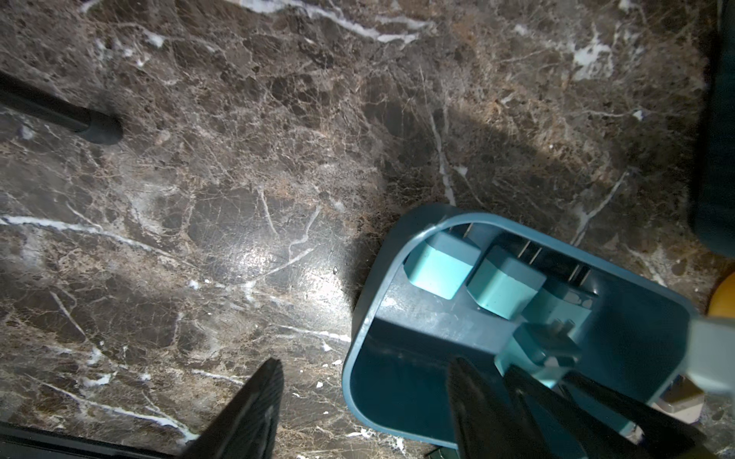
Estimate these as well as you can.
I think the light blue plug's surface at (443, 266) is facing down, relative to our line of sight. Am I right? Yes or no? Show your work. Normal (right, down, forward): (0.08, 0.34, -0.94)
Result: Yes
